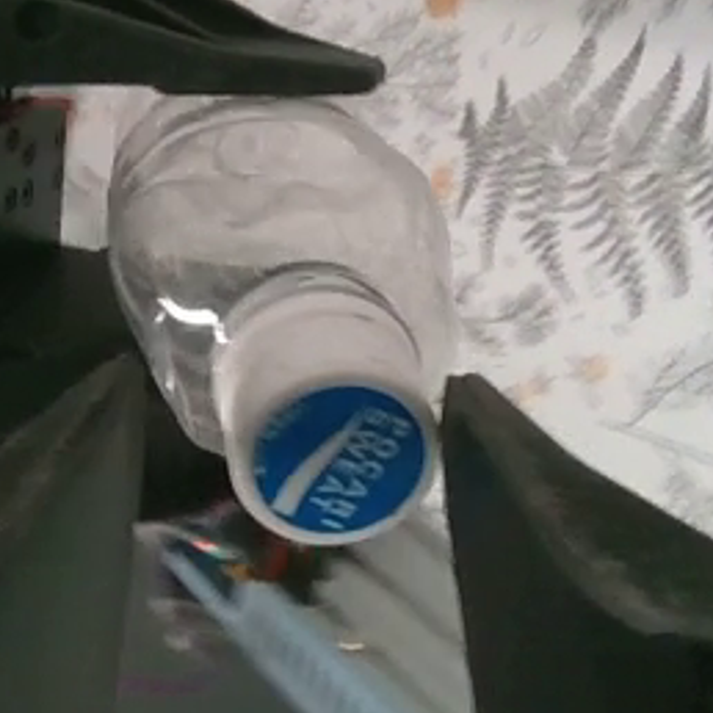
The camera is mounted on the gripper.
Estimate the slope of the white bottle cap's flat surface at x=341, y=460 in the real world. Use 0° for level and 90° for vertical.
58°
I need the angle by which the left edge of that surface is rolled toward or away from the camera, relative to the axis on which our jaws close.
2° toward
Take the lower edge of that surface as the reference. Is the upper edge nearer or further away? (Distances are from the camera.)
Nearer
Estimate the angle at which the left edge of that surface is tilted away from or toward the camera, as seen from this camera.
5° toward
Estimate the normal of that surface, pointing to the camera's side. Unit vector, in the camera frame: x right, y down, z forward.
(0.08, 0.44, -0.89)
